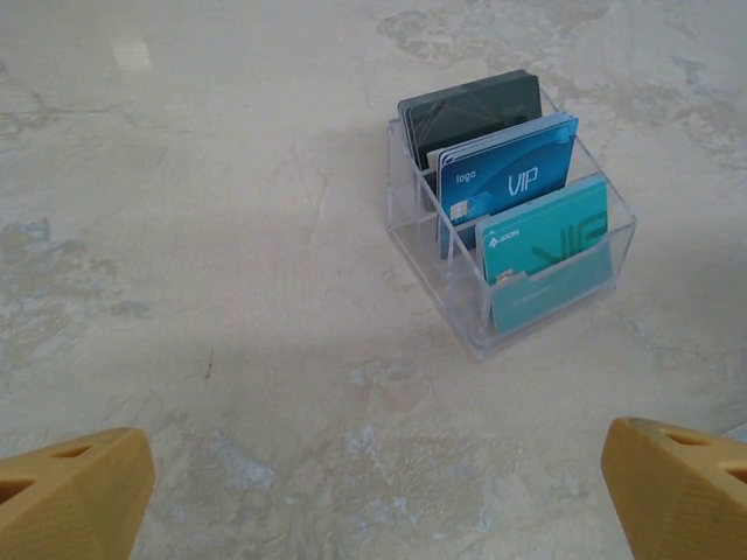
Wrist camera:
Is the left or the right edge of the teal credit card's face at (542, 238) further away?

Right.

